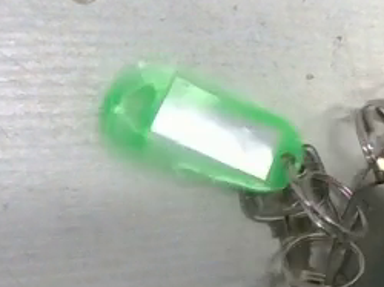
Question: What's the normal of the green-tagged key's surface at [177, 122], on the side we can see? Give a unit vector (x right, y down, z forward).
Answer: [0.23, -0.07, -0.97]

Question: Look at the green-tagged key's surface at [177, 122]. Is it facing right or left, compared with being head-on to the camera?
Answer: Right

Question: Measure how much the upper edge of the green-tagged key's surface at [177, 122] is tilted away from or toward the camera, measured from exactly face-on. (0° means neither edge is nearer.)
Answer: Away from the camera by 5 deg

